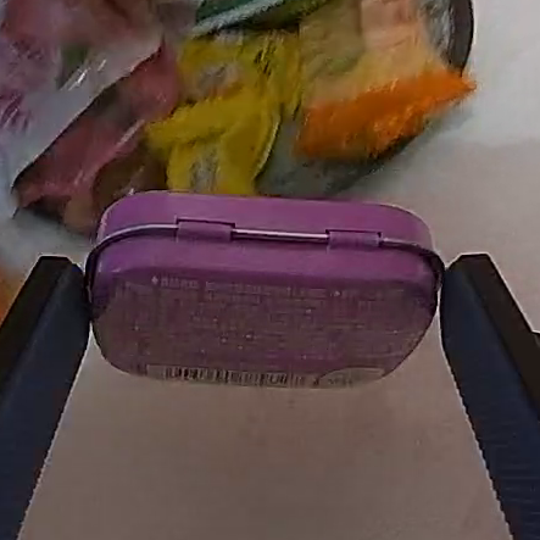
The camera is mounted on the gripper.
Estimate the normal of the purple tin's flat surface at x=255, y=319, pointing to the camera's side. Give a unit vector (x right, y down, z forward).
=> x=0.02, y=0.72, z=-0.69
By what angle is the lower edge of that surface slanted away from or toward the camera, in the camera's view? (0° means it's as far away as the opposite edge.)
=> 50° away
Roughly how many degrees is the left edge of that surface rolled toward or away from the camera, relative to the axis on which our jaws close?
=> 1° toward
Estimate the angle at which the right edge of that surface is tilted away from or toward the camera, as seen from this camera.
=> 1° away
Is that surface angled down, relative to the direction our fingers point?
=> yes
